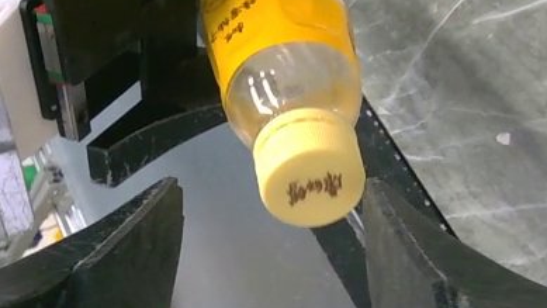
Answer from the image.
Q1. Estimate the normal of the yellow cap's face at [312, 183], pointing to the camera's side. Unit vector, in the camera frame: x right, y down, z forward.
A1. [0.02, 0.50, -0.87]

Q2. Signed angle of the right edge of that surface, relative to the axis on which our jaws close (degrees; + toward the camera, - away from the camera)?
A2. -3

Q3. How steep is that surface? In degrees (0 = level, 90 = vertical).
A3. 48°

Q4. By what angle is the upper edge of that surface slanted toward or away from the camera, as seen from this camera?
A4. 33° toward

